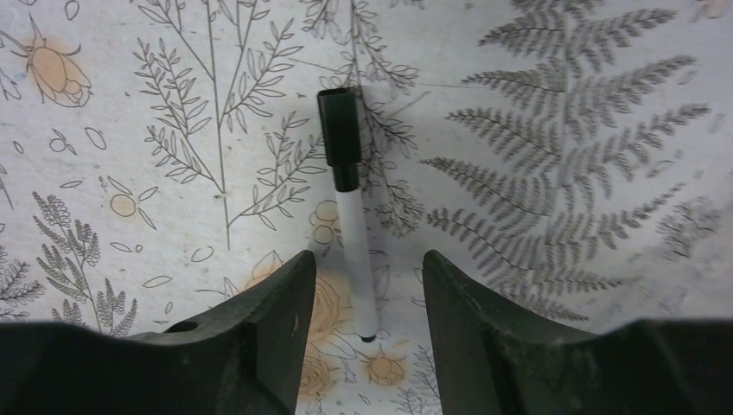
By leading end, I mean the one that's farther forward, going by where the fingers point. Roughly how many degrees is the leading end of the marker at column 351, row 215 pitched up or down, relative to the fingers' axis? Up by 71°.
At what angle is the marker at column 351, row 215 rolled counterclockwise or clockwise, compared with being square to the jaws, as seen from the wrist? Counterclockwise by 5°.
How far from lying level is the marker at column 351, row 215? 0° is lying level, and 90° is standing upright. 6°.
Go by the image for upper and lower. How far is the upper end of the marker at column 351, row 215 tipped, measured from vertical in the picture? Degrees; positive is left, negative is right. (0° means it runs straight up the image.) 8
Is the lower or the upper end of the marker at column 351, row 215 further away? Lower.
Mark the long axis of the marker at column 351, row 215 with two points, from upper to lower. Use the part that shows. column 334, row 89 and column 369, row 341
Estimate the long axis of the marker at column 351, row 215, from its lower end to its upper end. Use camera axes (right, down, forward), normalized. (-0.10, -0.86, -0.50)
